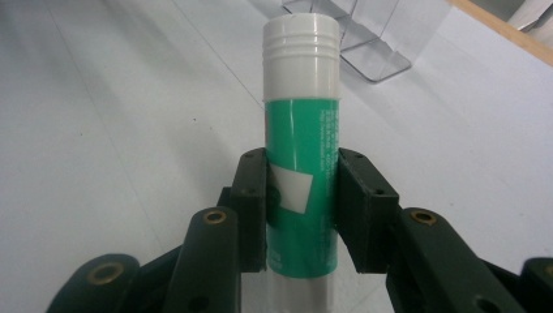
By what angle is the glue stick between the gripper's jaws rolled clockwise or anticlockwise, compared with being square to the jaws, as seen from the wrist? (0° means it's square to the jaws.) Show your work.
Ends: upper (304, 13); lower (301, 312)
Axis, lower to upper (right, down, forward): (0.00, -1.00, -0.06)
Fingers: (-0.01, -0.31, 0.95)
Result: 0 degrees
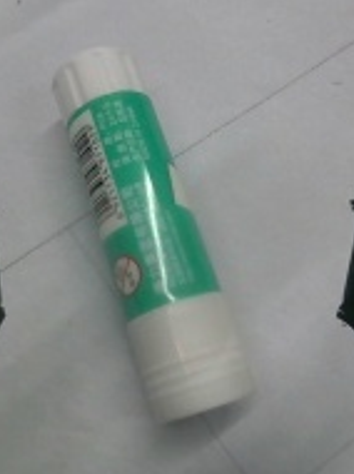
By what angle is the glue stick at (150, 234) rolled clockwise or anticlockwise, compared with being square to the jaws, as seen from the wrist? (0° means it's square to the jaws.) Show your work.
Ends: upper (84, 51); lower (213, 410)
Axis, lower to upper (right, down, forward): (-0.34, -0.92, 0.21)
Fingers: (-0.07, -0.23, 0.97)
Result: anticlockwise by 21 degrees
